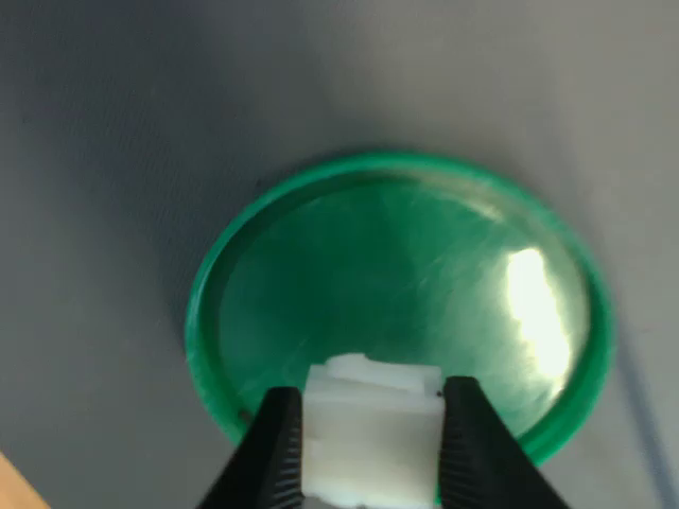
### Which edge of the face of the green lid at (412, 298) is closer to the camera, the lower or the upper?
the upper edge

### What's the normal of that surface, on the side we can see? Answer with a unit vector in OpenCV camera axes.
[-0.10, 0.42, -0.90]

